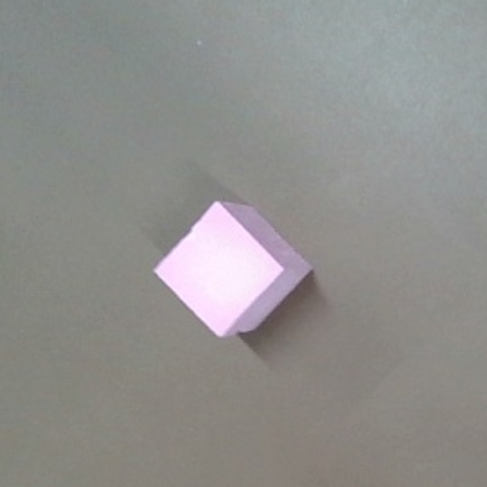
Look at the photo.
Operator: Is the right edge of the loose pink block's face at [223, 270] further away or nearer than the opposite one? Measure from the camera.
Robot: nearer
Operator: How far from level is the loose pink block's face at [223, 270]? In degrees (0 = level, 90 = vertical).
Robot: 1°
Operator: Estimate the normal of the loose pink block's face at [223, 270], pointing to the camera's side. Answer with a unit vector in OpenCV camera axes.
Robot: [-0.35, -0.03, -0.94]
